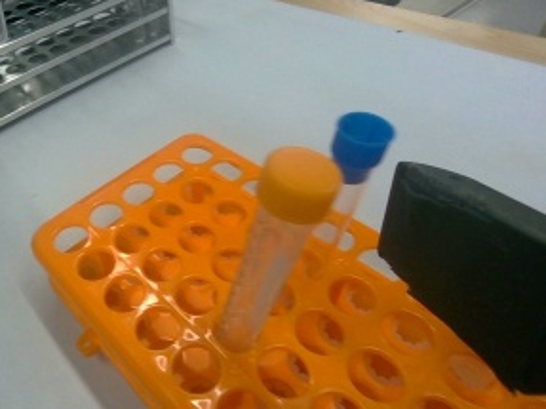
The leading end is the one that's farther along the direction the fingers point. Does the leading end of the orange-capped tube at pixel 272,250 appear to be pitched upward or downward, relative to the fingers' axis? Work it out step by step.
Ends: lower 230,350; upper 313,151
Axis, upper to lower (right, down, forward): x=-0.26, y=0.71, z=0.65
Fingers: x=-0.28, y=-0.35, z=0.89
Result: Down.
